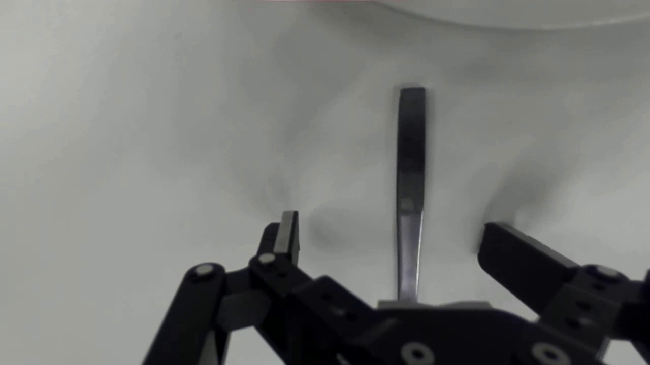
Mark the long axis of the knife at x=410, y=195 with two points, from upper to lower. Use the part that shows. x=413, y=87 and x=407, y=304
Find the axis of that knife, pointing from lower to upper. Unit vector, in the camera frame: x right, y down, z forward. (-0.06, -0.94, -0.35)
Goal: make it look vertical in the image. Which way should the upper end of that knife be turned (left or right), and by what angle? Turn it left by 2°.
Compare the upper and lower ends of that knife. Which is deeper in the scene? Lower.
